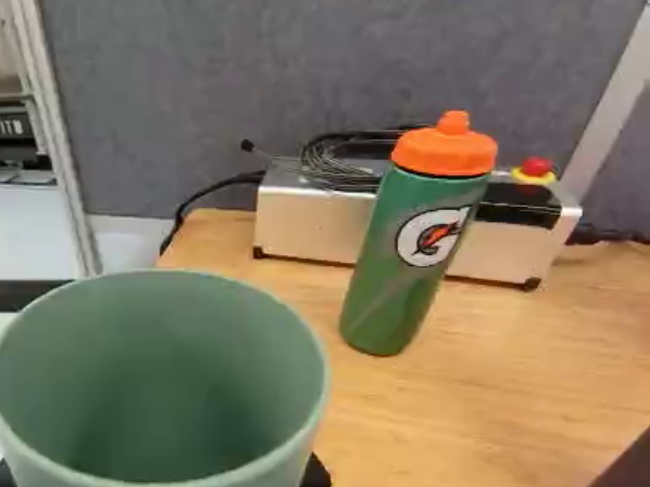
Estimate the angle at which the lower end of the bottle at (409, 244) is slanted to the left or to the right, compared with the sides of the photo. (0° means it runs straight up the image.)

Left by 21°

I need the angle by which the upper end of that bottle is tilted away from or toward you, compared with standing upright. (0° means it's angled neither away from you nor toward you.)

0°

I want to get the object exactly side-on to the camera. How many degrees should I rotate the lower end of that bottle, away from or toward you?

Turn it toward me by 27°

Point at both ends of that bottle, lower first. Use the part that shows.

(368, 353) and (458, 111)

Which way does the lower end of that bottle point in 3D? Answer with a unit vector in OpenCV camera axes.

[-0.14, 0.88, 0.45]

